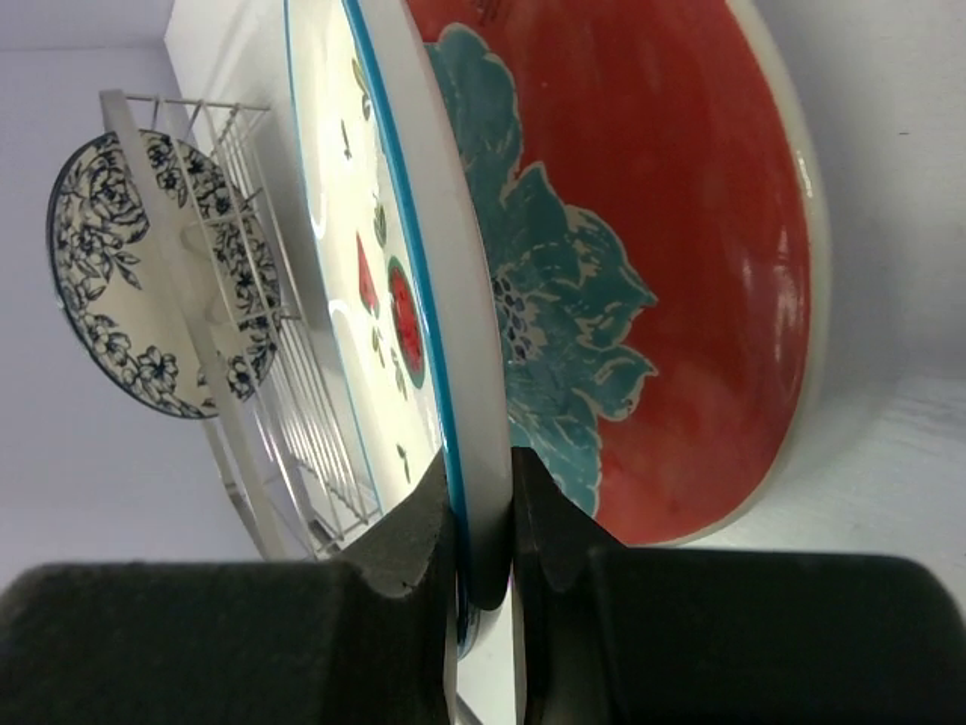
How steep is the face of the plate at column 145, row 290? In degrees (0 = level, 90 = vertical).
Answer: 51°.
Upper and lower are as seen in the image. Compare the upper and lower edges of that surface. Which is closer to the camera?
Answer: The lower edge.
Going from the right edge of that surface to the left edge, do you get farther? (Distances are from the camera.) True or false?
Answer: False.
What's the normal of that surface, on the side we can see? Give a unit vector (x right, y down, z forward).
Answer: (0.92, -0.08, -0.38)
